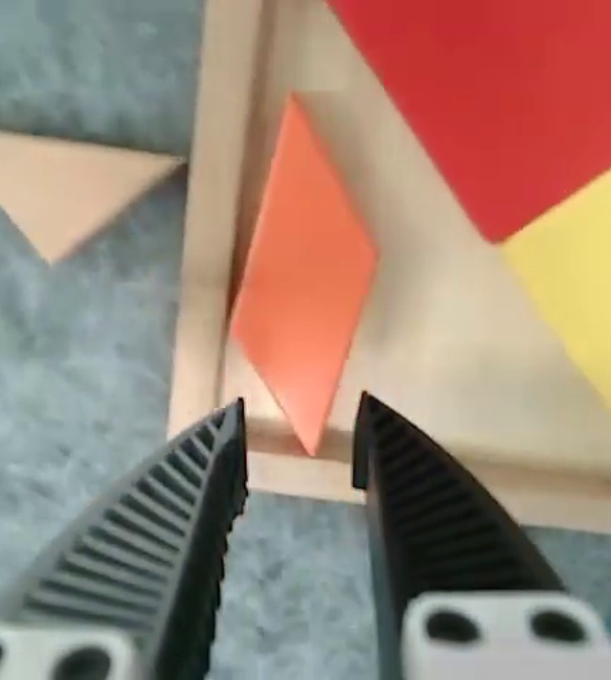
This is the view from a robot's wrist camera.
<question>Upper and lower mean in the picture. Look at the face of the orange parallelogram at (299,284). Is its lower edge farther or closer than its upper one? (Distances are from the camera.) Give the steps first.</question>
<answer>Normal (right, down, forward): (-0.15, 0.24, -0.96)
Result: Farther</answer>
